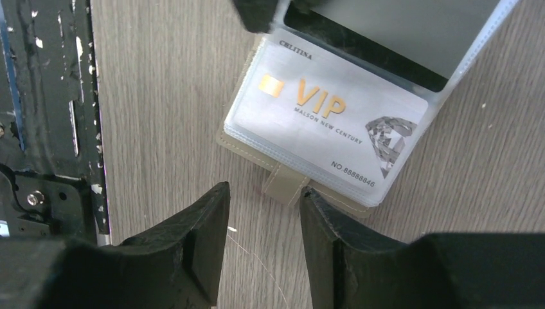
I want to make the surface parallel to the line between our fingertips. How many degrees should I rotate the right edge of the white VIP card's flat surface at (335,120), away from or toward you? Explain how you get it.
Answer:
Normal (right, down, forward): x=-0.17, y=0.19, z=-0.97
Line between the fingertips: x=1.00, y=0.00, z=0.02
Result: Turn it 11 degrees away from me.
